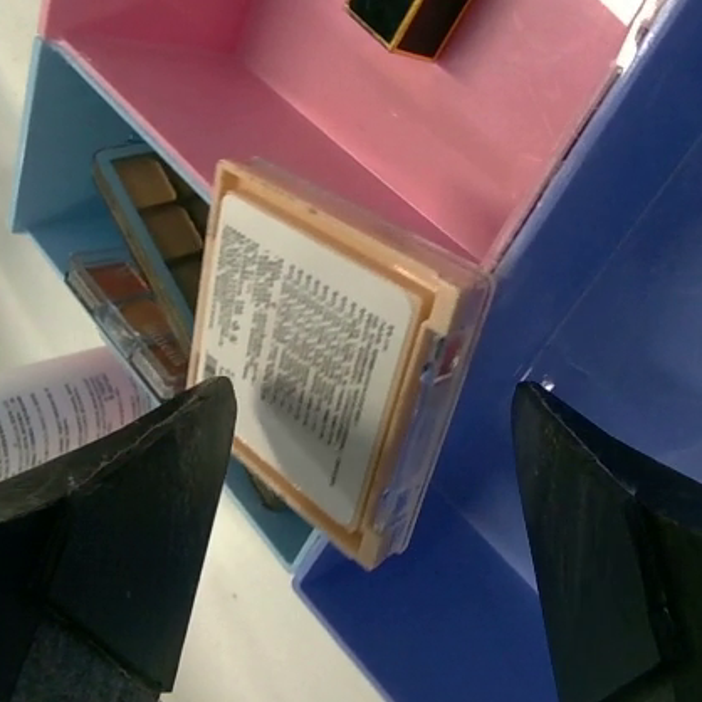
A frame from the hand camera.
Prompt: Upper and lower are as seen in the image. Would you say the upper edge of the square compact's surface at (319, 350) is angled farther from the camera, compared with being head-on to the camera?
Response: No

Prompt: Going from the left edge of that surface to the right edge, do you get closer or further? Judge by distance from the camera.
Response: Closer

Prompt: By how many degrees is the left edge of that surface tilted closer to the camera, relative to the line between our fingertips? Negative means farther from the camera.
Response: -38

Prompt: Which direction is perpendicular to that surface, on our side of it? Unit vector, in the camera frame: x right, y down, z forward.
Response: [-0.67, 0.23, -0.71]

